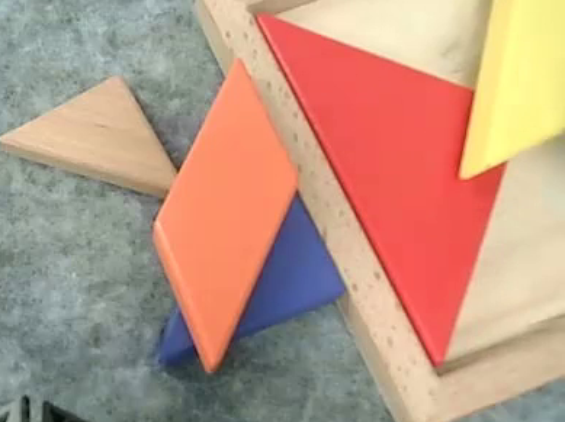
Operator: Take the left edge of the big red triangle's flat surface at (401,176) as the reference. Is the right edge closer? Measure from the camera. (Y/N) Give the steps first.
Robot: Normal (right, down, forward): (0.36, -0.38, -0.85)
Result: N
